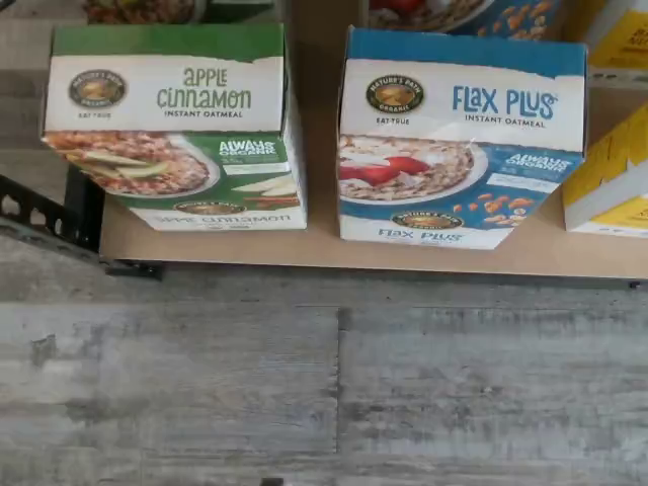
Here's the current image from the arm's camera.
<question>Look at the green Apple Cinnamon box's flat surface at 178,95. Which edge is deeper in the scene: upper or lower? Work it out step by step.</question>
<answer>Normal (right, down, forward): (-0.03, -0.22, -0.98)
Result: Upper.</answer>
